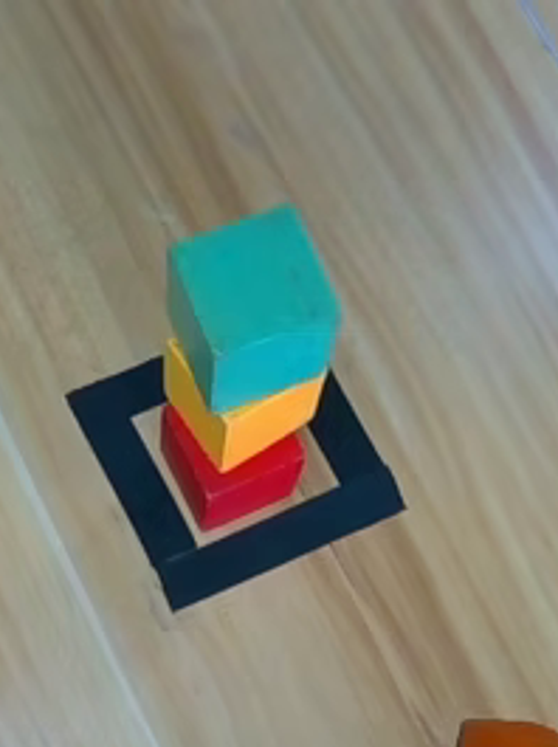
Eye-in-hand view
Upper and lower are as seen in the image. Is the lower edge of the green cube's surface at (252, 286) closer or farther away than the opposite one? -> closer
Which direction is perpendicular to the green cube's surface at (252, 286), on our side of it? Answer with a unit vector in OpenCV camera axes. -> x=0.12, y=-0.44, z=-0.89
